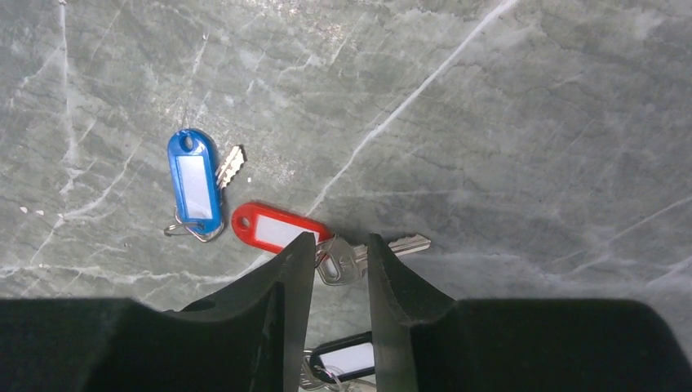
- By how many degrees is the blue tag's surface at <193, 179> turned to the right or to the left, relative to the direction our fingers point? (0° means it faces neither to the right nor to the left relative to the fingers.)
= 15° to the left
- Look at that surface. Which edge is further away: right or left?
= the left edge
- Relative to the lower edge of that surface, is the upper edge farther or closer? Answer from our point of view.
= closer
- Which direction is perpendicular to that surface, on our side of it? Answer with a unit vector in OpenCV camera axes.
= [-0.23, 0.28, -0.93]
